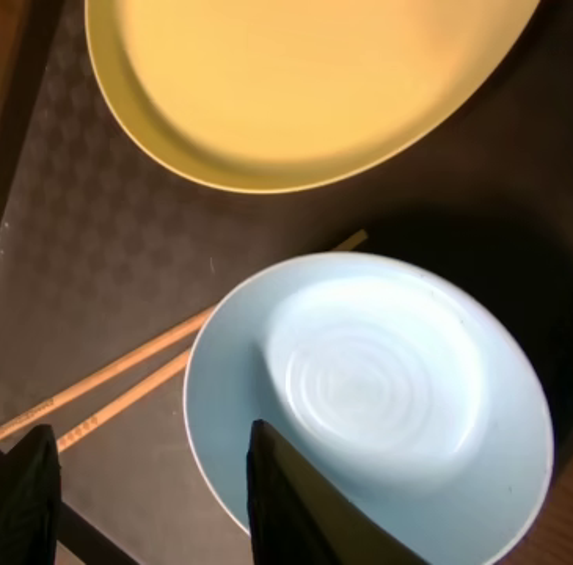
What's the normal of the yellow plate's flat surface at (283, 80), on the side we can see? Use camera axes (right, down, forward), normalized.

(-0.25, 0.08, -0.97)

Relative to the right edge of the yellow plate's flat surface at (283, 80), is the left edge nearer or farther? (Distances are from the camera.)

farther

